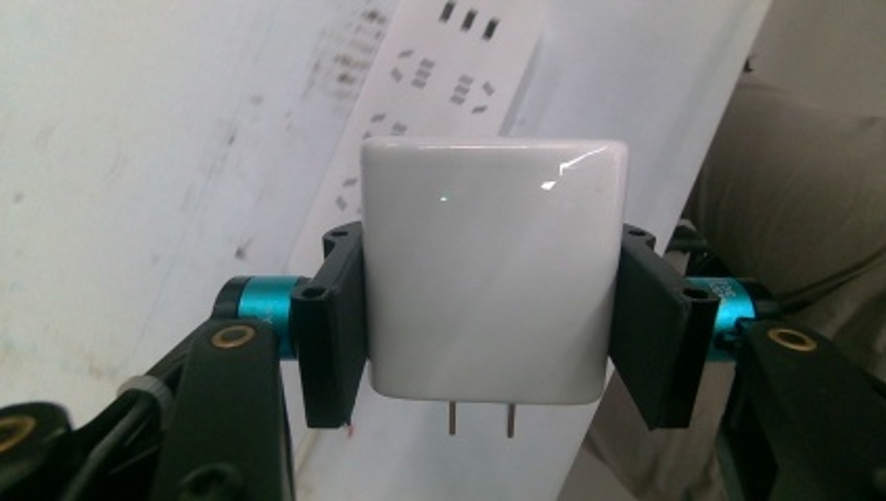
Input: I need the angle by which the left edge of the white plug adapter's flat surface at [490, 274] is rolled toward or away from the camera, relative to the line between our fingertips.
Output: 4 degrees away.
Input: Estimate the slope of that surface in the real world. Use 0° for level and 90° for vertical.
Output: 14 degrees.
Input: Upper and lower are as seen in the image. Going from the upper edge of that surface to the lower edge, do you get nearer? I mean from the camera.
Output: Nope.
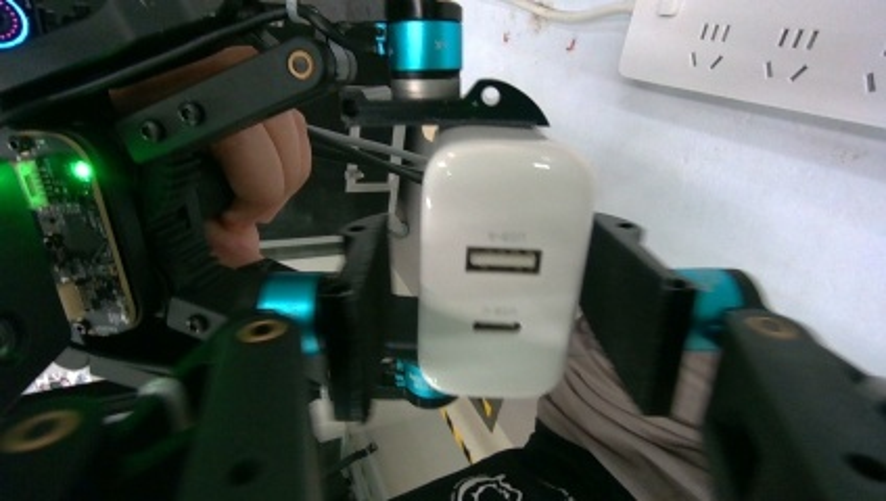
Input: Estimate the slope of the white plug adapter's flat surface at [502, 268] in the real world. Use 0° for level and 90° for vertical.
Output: 59 degrees.
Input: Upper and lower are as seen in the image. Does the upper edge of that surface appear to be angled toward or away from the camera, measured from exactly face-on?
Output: Toward.
